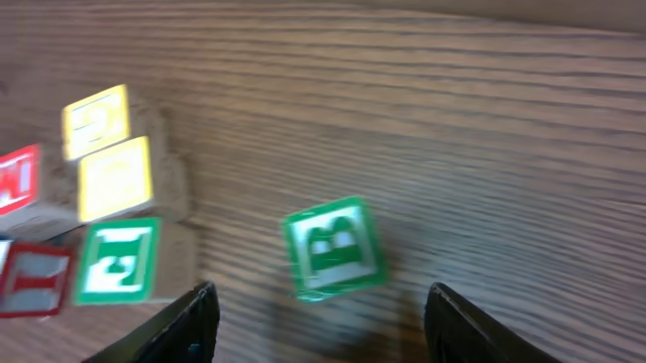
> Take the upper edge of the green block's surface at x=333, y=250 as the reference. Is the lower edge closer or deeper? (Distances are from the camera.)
closer
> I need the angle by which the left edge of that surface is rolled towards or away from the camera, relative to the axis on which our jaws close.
away from the camera by 9 degrees
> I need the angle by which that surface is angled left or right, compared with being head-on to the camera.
left by 7 degrees
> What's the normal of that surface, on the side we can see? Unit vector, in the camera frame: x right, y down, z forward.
[-0.15, -0.34, -0.93]
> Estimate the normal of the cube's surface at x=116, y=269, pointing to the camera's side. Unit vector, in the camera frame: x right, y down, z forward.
[-0.15, -0.34, -0.93]
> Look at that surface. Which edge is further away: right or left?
the left edge
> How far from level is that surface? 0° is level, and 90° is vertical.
1 degree
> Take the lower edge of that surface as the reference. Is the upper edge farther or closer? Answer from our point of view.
farther
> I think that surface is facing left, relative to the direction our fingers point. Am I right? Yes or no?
yes
